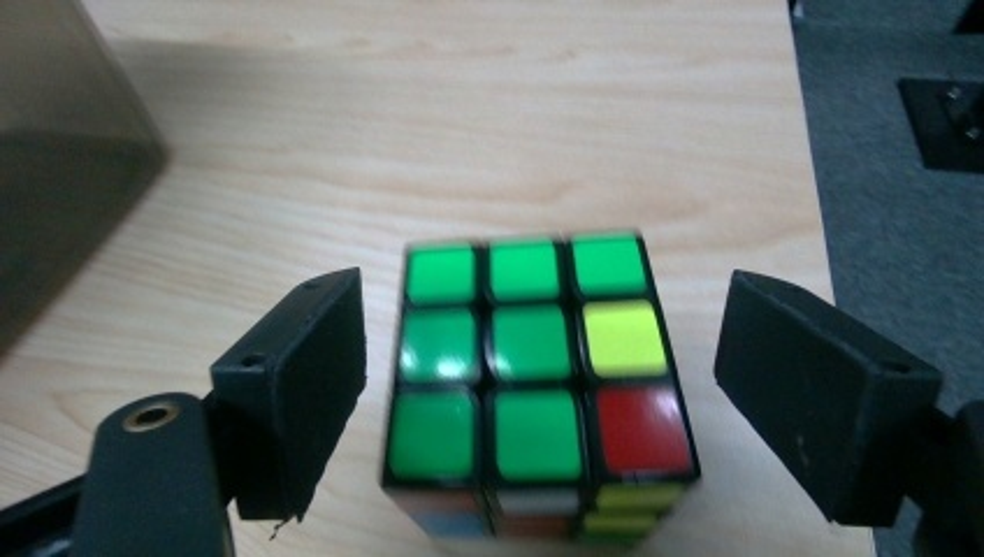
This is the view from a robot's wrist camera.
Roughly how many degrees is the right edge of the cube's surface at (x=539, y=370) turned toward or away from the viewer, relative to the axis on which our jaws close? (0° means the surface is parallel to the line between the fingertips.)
5° toward the viewer.
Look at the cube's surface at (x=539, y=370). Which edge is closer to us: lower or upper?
The lower edge.
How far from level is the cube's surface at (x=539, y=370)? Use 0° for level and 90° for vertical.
0°.
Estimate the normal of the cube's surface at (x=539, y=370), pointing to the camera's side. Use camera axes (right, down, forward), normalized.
(-0.08, -0.58, -0.81)
